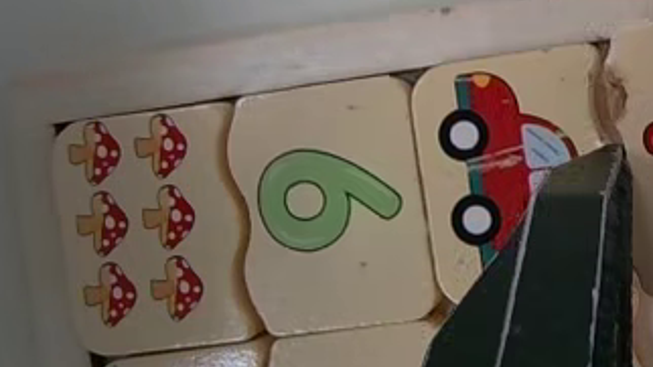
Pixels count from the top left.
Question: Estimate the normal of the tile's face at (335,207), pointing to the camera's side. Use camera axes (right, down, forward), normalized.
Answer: x=-0.44, y=0.10, z=-0.89

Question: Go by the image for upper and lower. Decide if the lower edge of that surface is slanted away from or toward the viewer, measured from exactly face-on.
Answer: away from the viewer

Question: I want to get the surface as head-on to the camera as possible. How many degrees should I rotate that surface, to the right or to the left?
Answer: turn it 26° to the right

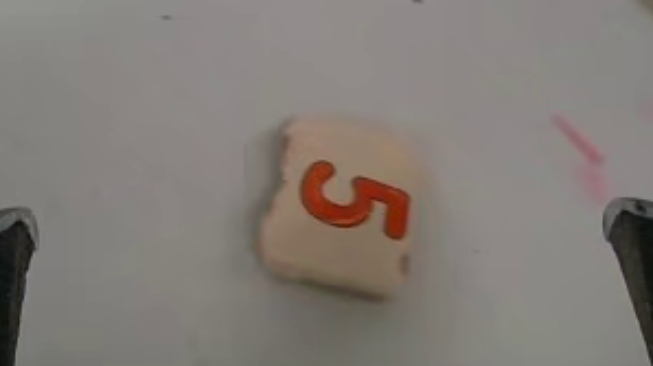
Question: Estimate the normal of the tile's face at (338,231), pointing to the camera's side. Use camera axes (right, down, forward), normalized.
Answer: x=0.19, y=-0.52, z=-0.83

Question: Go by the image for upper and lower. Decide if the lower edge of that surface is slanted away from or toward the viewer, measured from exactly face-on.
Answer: toward the viewer

